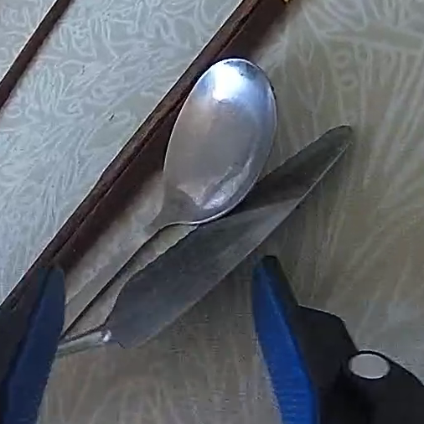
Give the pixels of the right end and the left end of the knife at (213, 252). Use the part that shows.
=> (350, 127) and (68, 368)
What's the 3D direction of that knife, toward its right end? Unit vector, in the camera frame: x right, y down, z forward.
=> x=0.75, y=-0.66, z=-0.06
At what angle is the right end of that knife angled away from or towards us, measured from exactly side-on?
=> 7° towards
